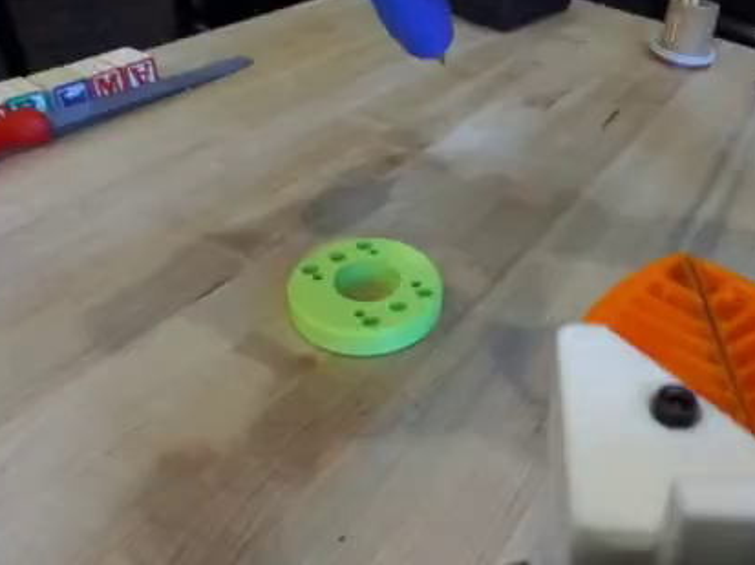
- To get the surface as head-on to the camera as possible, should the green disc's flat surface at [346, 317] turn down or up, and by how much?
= Turn it 46° down.
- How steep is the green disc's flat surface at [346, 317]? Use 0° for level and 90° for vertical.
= 0°.
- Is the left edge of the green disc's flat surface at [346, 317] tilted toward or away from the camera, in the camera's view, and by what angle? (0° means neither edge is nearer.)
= 3° away from the camera.
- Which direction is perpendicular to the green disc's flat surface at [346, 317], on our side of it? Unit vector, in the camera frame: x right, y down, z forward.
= (-0.01, -0.76, -0.65)
